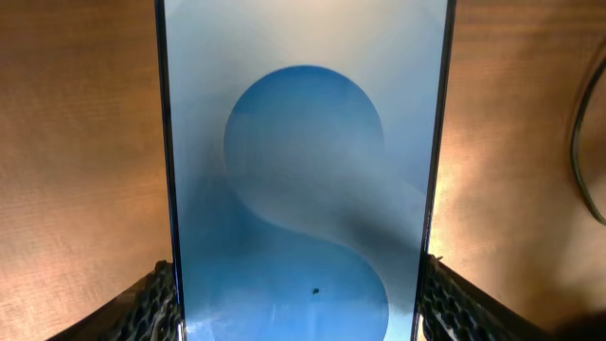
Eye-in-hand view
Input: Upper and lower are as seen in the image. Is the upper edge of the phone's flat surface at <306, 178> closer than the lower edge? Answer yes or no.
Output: yes
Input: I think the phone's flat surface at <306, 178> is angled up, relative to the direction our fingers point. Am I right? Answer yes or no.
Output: yes
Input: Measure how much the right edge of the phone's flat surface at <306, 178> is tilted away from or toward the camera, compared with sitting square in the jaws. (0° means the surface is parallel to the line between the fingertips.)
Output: 7 degrees away
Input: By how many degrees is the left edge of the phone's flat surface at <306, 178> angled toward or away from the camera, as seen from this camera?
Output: 7 degrees toward
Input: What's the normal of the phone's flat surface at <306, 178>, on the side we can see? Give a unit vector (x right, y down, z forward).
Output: (0.11, 0.19, -0.98)
